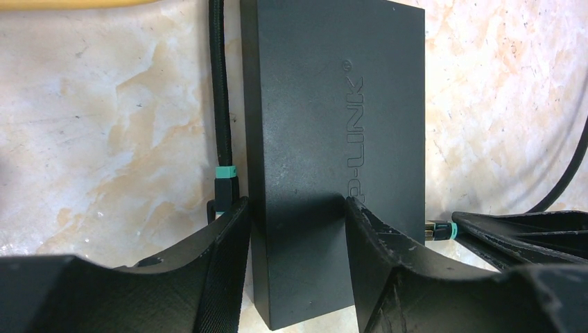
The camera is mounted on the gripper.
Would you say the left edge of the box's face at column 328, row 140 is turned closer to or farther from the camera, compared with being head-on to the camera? Closer
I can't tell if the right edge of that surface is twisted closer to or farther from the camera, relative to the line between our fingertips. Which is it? Farther
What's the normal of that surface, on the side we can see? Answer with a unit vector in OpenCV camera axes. (0.42, 0.07, -0.90)
